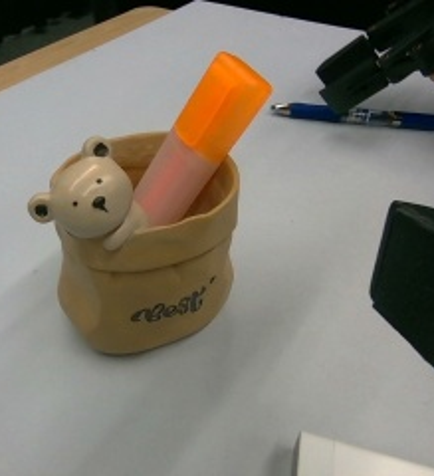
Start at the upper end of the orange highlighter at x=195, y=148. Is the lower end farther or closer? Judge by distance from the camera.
farther
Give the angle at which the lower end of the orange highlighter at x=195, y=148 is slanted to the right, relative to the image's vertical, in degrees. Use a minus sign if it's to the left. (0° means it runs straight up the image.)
-33
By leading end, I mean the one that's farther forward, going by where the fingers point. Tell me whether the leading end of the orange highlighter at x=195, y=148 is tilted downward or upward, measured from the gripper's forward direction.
downward
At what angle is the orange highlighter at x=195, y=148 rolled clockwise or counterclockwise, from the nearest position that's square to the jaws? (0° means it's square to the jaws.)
clockwise by 29 degrees
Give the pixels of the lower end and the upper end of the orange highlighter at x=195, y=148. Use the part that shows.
x=146, y=224 and x=250, y=65
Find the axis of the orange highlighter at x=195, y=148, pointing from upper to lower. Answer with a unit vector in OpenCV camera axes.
[-0.55, 0.70, 0.45]
